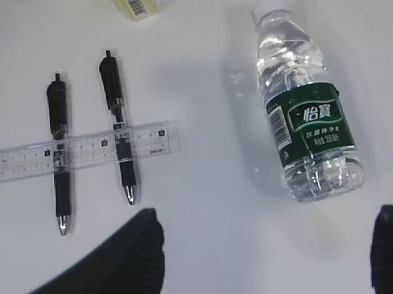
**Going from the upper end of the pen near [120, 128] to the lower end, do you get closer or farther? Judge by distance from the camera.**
Closer

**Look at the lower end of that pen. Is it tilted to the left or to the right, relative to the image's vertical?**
Right

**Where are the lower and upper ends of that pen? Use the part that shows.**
[132, 204] and [107, 50]

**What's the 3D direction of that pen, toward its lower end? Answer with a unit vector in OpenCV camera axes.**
[0.20, 0.94, -0.29]

